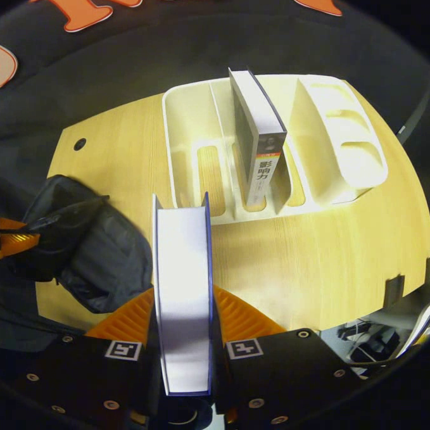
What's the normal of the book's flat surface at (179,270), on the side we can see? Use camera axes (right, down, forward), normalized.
[0.08, -0.23, -0.97]

